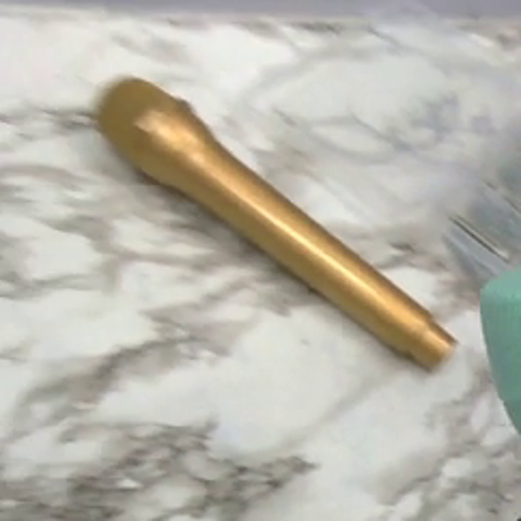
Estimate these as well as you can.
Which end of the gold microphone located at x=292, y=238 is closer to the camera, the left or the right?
the right end
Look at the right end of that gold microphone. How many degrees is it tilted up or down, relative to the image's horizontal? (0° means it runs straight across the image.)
down by 37°
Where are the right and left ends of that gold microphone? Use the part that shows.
x=447, y=356 and x=104, y=94
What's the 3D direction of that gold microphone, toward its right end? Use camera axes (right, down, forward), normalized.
x=0.77, y=0.60, z=-0.21
